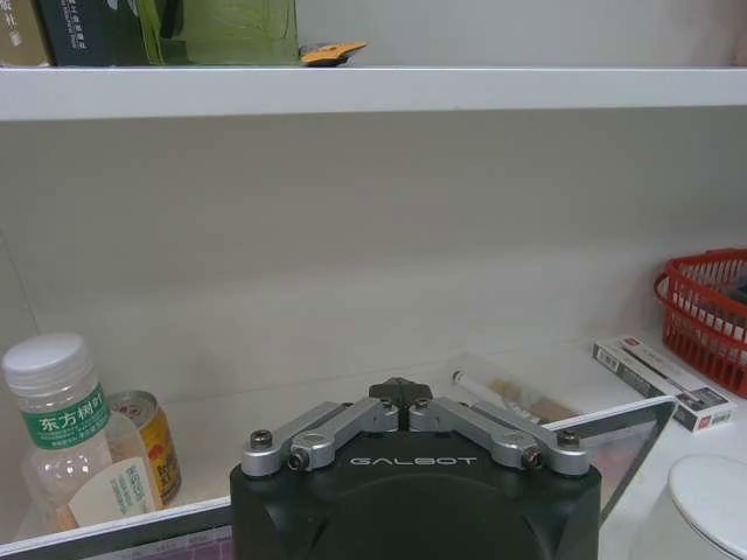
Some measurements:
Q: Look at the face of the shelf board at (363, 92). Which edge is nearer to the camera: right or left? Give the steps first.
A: Normal (right, down, forward): [0.25, 0.46, -0.85]
Result: Left
